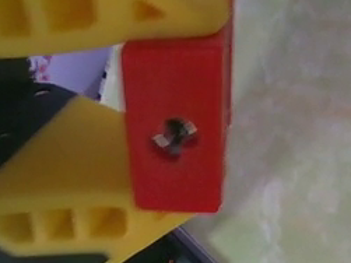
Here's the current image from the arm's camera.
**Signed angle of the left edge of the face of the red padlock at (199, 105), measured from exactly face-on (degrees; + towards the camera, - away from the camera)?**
-8

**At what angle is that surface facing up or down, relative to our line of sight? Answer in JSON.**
{"direction": "down", "degrees": 26}

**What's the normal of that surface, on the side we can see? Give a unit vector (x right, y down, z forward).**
[-0.17, 0.48, -0.86]

